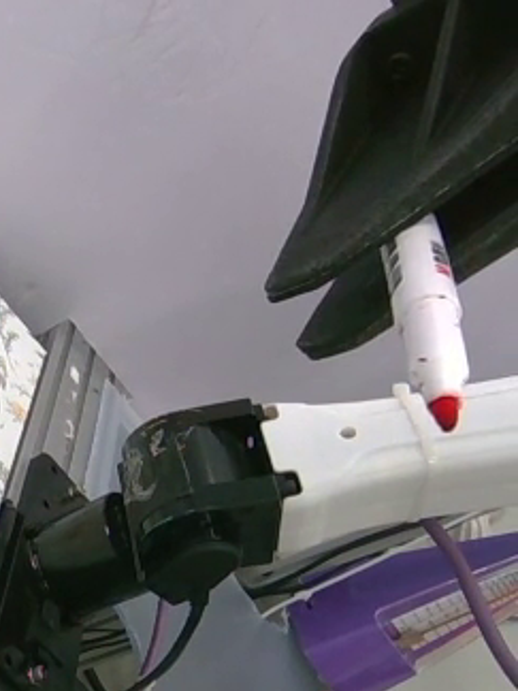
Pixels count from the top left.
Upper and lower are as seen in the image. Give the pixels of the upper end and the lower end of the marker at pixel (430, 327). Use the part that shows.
(405, 223) and (455, 430)
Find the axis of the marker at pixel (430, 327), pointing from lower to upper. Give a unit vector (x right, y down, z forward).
x=-0.01, y=-0.52, z=0.85
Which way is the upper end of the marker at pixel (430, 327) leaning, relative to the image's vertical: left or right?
left
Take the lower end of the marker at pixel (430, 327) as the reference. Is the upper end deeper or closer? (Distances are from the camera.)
deeper
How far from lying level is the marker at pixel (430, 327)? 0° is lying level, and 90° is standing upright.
5°
